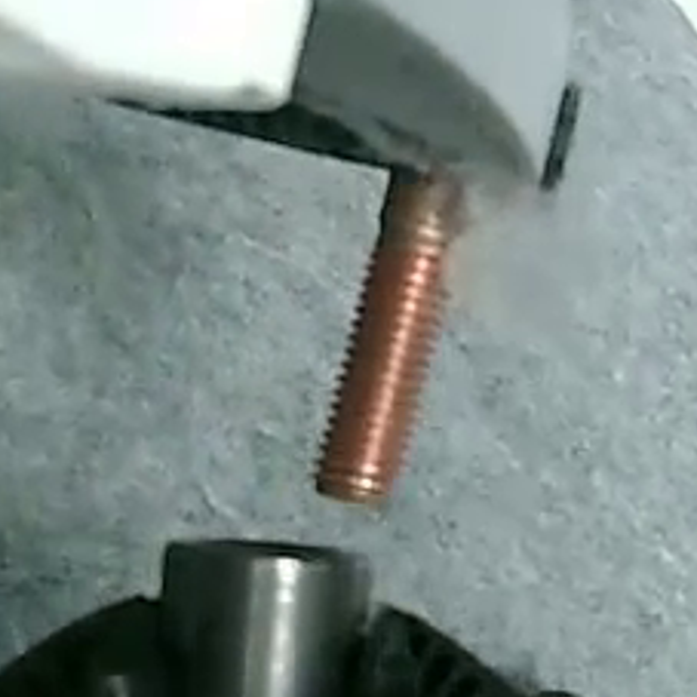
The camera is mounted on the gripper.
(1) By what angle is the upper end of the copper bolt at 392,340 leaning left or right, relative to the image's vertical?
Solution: 14 degrees right
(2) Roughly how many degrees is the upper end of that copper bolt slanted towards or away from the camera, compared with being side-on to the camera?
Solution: 1 degree towards the camera
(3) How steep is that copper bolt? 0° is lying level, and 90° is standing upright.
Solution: 45 degrees
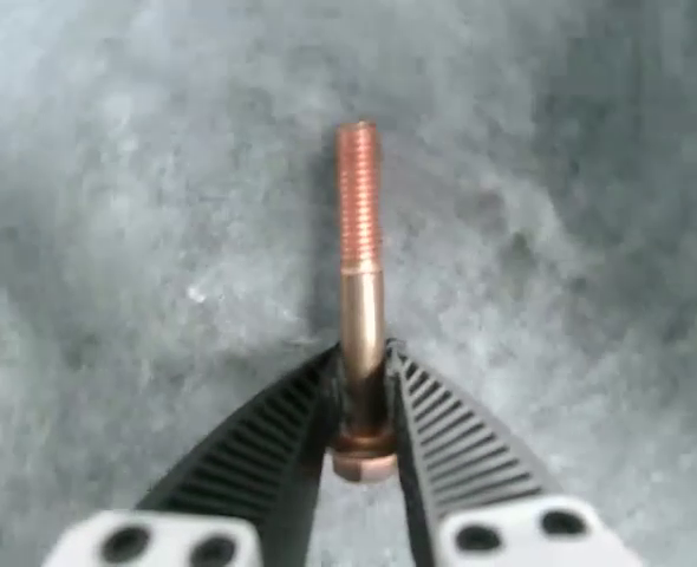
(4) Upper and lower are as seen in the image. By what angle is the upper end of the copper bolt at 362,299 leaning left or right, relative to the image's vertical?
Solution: 1 degree left
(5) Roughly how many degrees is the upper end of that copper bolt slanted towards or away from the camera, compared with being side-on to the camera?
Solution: 4 degrees towards the camera
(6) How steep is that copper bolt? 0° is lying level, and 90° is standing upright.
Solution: 17 degrees
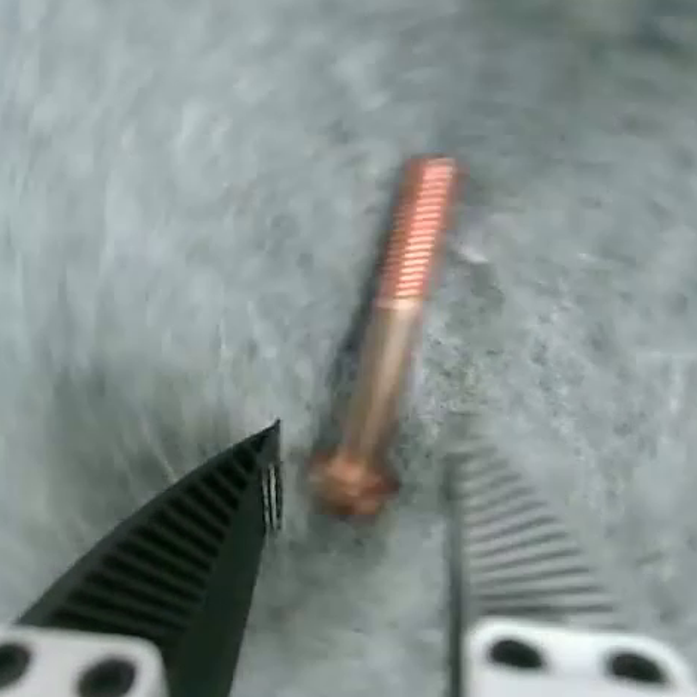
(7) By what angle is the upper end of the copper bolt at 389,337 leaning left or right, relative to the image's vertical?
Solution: 14 degrees right
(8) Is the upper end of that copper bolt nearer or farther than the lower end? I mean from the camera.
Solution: nearer
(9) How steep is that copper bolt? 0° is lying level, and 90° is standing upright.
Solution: 3 degrees
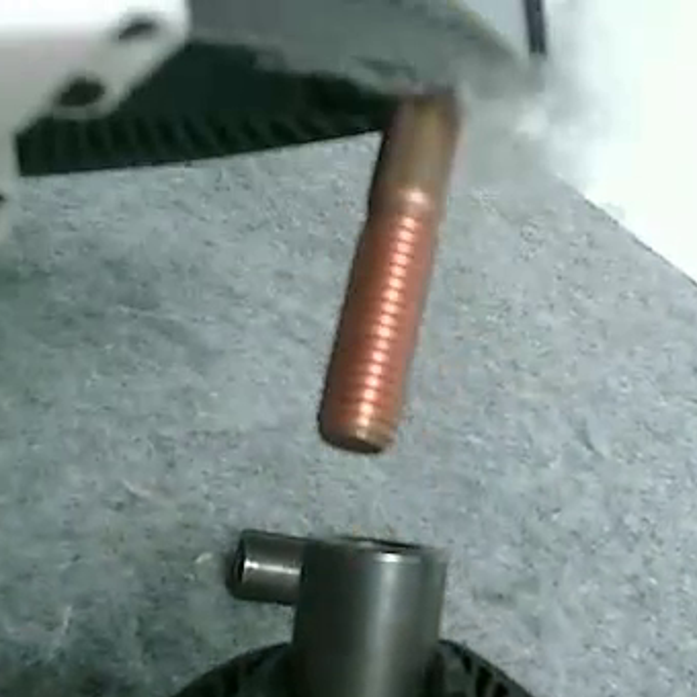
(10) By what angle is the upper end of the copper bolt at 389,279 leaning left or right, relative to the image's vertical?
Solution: 12 degrees right
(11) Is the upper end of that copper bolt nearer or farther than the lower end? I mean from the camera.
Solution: farther
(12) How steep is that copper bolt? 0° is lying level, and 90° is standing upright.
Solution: 40 degrees
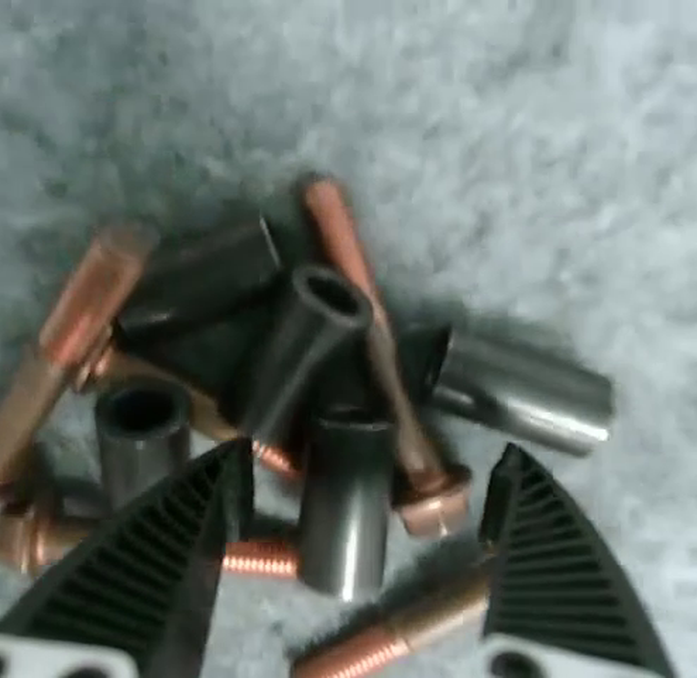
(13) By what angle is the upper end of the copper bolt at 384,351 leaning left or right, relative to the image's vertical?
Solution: 19 degrees left
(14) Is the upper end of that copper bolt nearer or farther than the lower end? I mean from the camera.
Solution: nearer
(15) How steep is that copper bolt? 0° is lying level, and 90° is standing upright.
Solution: 3 degrees
